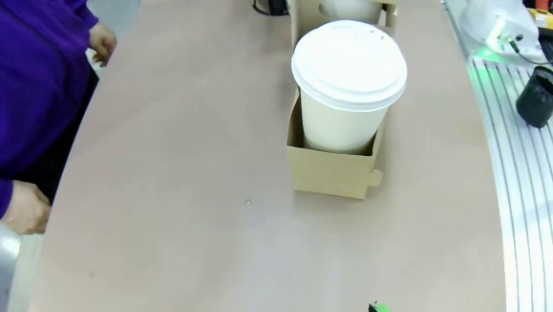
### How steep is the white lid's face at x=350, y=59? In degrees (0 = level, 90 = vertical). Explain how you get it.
Normal (right, down, forward): x=-0.10, y=-0.36, z=-0.93
Up: x=-0.13, y=-0.52, z=-0.84
Result: 10°.

